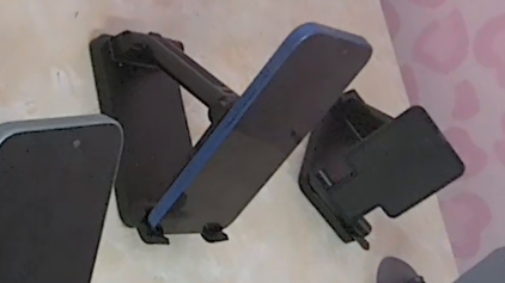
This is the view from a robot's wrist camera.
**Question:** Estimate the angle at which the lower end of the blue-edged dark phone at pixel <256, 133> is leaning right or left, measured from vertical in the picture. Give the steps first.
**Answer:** Ends: lower <168, 243>; upper <346, 21>
Result: Left by 39°.

